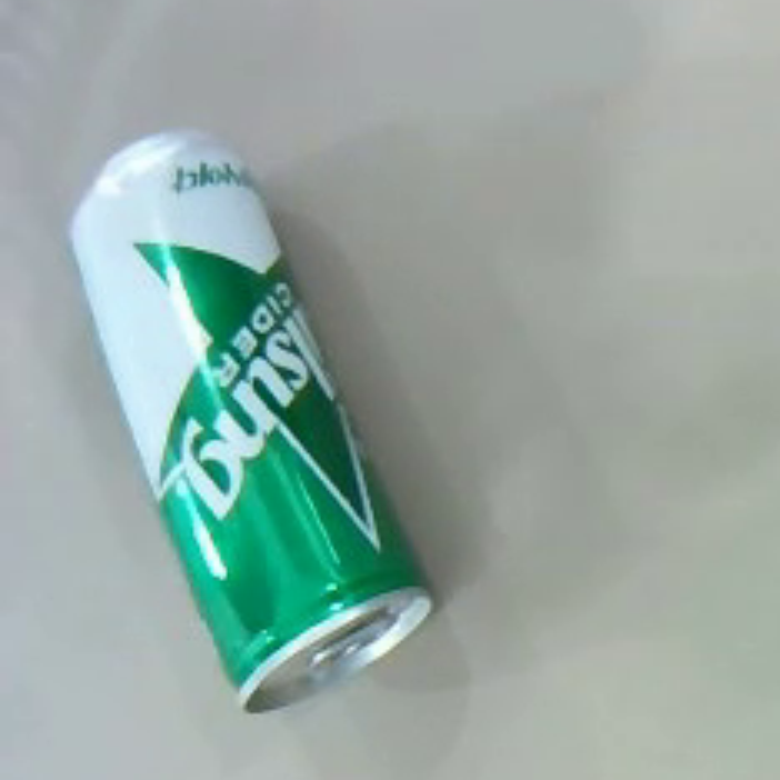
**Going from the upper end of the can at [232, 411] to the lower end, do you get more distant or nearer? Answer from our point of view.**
nearer

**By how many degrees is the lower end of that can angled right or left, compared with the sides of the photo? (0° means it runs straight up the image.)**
right by 22 degrees

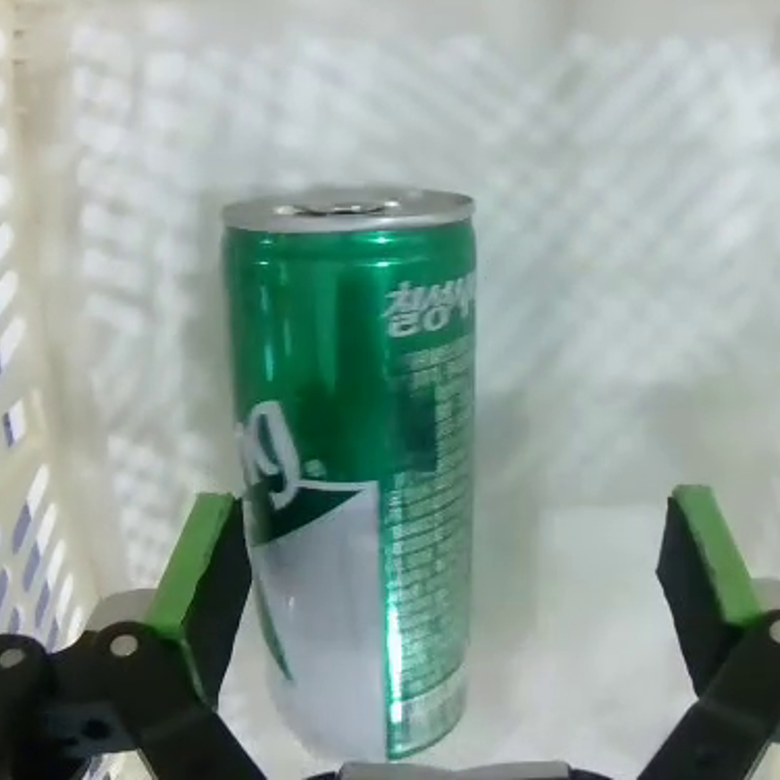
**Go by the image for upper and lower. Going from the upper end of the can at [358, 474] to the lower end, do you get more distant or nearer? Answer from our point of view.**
more distant

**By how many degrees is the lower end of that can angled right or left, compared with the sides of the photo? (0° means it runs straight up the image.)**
right by 1 degree

